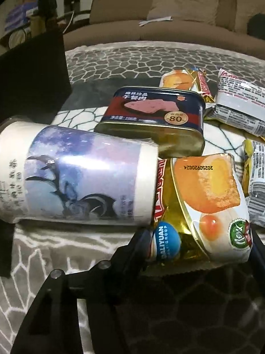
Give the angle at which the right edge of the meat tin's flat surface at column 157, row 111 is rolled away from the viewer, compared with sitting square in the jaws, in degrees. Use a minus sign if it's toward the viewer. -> 10
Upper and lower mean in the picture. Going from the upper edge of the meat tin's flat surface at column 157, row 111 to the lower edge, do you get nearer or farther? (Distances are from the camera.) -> Nearer.
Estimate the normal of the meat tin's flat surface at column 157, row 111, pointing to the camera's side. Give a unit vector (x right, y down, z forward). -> x=-0.12, y=-0.54, z=-0.84
